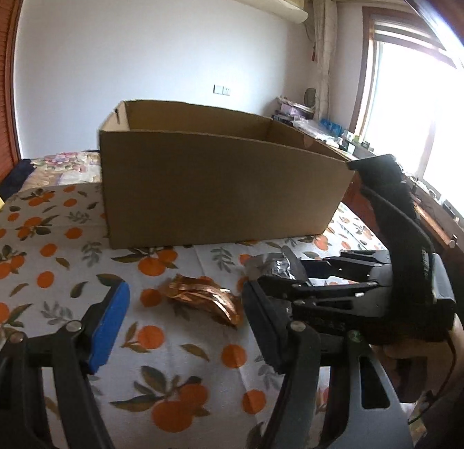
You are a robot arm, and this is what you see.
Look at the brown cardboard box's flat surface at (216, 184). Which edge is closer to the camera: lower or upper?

the upper edge

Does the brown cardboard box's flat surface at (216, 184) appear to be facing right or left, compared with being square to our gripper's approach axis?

right

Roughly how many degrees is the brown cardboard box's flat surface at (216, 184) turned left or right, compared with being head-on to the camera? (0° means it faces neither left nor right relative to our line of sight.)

21 degrees right

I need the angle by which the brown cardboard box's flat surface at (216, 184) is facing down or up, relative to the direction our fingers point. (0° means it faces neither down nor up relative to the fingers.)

28 degrees down

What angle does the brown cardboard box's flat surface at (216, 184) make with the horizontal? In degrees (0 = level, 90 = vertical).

87 degrees

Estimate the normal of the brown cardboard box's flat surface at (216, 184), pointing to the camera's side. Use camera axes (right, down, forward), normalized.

[0.35, 0.66, -0.66]

